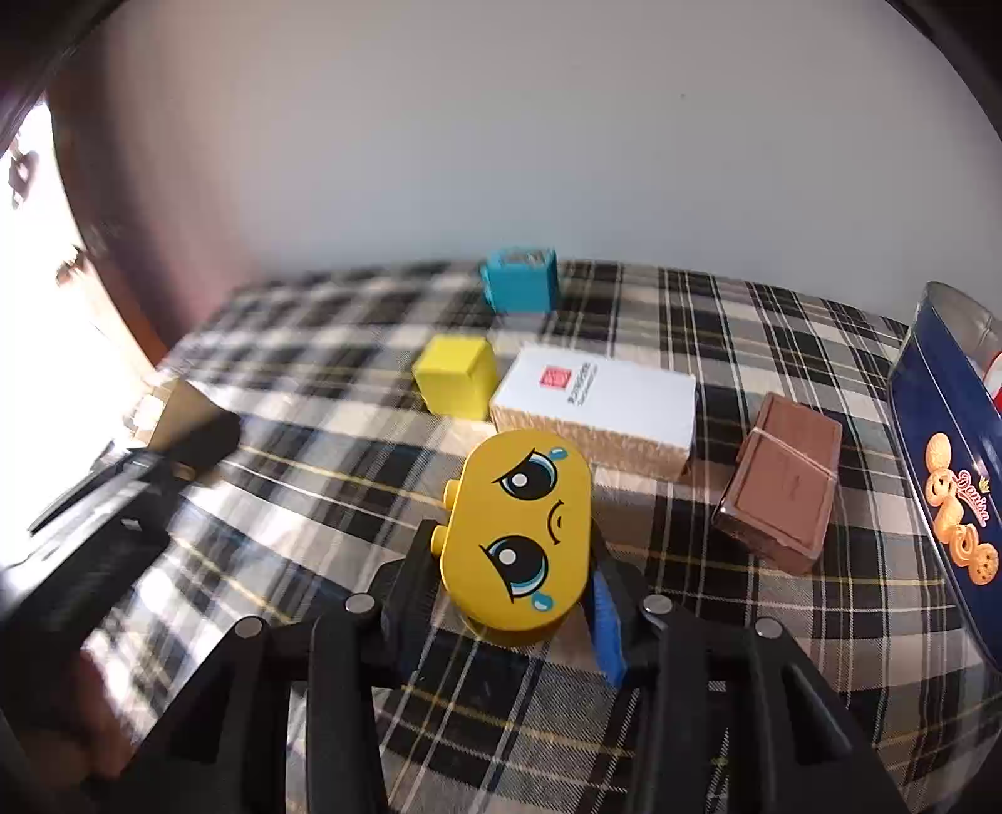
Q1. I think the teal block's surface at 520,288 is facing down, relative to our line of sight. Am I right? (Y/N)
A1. Y

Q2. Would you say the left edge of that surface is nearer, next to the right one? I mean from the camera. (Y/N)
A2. N

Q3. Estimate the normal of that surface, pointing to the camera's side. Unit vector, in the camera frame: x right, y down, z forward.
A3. x=-0.31, y=0.53, z=-0.79

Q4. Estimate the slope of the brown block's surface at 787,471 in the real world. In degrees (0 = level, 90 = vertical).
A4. 2°

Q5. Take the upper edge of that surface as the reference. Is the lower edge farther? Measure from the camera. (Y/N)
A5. N

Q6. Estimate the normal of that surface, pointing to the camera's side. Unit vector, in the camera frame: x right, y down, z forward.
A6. x=-0.18, y=-0.69, z=-0.70

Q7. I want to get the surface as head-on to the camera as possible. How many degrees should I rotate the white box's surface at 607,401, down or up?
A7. turn it 41° down

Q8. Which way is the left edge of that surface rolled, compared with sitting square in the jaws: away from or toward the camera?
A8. away

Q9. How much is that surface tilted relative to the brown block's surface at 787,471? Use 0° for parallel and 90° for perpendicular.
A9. 4°

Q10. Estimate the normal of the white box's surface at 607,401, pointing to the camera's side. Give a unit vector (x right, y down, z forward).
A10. x=-0.18, y=-0.64, z=-0.74

